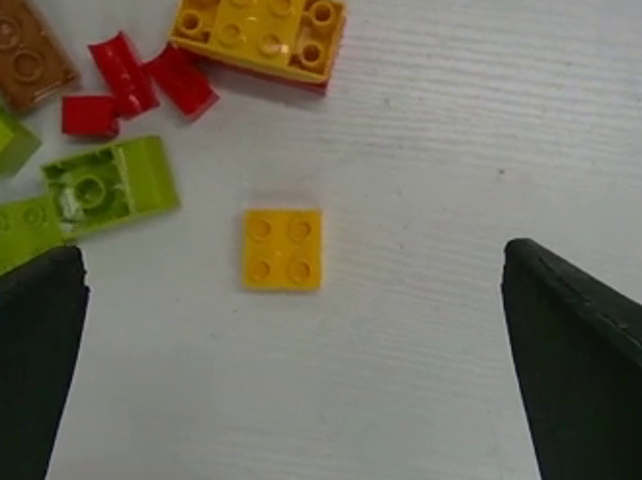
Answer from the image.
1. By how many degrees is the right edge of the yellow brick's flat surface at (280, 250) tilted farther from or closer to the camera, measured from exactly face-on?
Closer to the camera by 3°
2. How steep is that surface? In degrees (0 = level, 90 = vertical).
1°
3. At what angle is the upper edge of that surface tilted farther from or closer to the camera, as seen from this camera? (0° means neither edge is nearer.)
Closer to the camera by 2°
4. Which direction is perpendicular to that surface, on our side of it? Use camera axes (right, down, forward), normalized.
[0.00, 0.01, -1.00]
